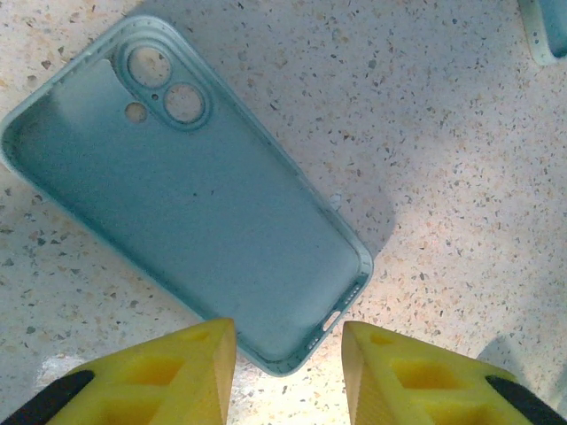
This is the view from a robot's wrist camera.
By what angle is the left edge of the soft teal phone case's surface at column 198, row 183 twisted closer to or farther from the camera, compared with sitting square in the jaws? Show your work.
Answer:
Normal (right, down, forward): (0.40, 0.08, -0.92)
Line between the fingertips: (1.00, 0.00, -0.02)
Result: 24 degrees closer
